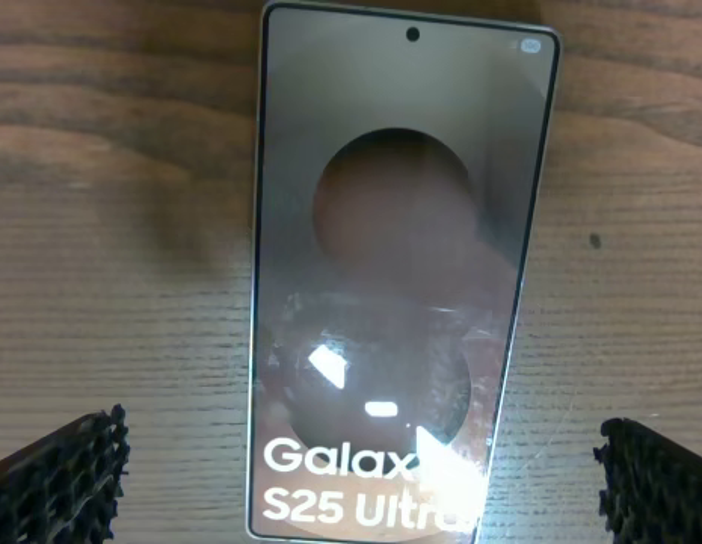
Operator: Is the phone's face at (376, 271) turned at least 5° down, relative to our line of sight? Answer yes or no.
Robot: Yes.
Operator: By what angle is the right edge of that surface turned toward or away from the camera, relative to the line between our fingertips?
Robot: Away from the camera by 1°.
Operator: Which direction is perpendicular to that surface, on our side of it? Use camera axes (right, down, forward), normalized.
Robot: x=-0.03, y=0.25, z=-0.97
